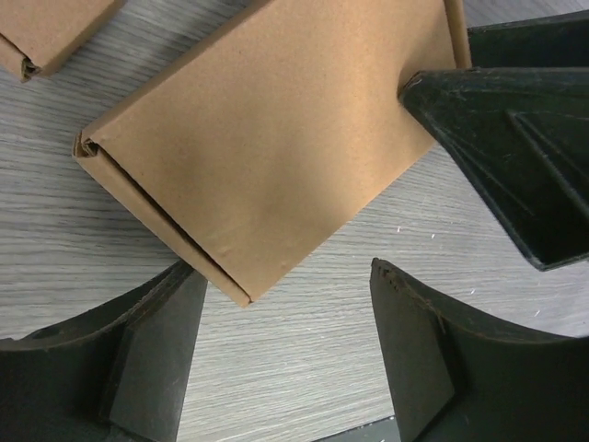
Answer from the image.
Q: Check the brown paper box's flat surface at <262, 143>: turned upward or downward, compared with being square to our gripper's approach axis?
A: up
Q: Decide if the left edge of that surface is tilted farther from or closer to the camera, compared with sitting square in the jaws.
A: closer
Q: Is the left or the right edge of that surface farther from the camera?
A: right
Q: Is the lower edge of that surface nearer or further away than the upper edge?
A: further away
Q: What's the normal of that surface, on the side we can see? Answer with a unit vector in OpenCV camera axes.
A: x=0.47, y=0.41, z=-0.78
